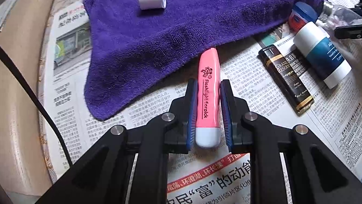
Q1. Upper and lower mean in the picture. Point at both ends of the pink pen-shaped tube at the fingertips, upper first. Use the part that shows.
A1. <209, 47> and <207, 147>

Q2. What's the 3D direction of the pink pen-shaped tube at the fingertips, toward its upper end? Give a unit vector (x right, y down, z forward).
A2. x=0.07, y=-0.98, z=0.17

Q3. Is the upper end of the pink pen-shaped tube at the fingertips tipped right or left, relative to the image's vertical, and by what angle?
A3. Right by 1 degree.

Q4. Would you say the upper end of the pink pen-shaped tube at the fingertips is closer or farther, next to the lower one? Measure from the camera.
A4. Farther.

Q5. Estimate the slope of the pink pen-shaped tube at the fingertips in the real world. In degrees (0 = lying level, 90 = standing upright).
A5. 8 degrees.

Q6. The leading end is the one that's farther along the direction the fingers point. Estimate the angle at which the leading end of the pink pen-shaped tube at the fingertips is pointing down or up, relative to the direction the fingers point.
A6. Up by 44 degrees.

